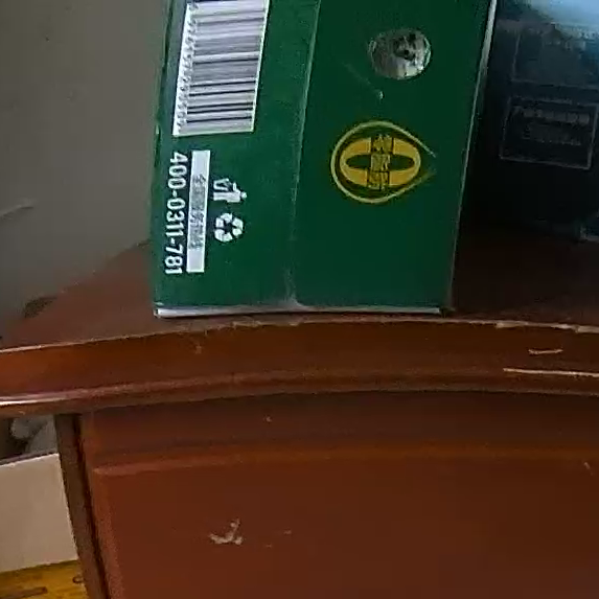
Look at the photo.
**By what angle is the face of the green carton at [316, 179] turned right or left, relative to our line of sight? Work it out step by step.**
Normal (right, down, forward): [-0.13, 0.20, -0.97]
Result: 7 degrees left

